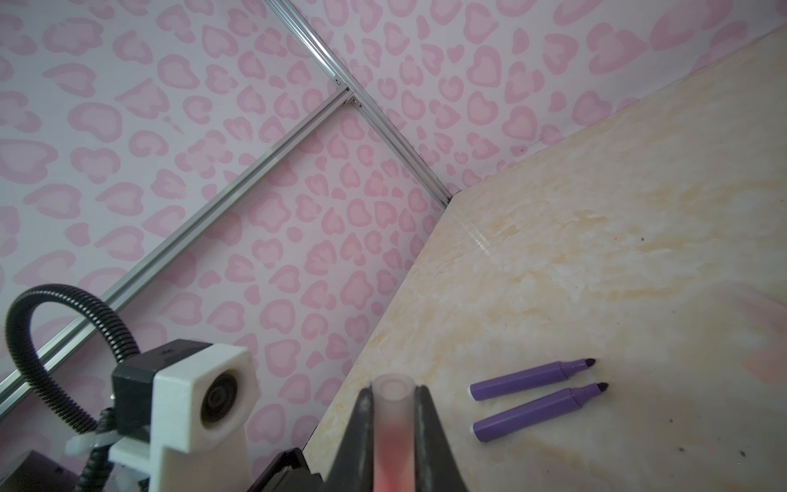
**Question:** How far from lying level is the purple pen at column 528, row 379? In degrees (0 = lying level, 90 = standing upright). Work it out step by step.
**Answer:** Ends: left column 469, row 394; right column 596, row 361
Axis, right to left (right, down, forward): x=-0.70, y=0.48, z=0.54
Up: x=-0.70, y=-0.66, z=-0.27
Result: 2 degrees

